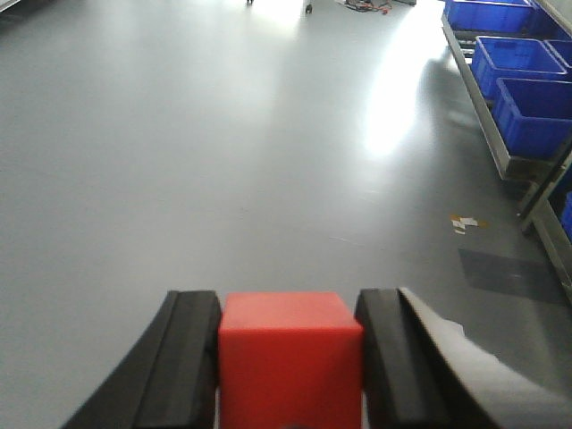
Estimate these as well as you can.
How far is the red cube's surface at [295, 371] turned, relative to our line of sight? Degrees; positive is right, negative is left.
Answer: 4
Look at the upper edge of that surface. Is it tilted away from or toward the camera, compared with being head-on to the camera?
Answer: toward
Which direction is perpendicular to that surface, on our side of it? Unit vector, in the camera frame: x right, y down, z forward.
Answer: (0.04, 0.16, -0.99)
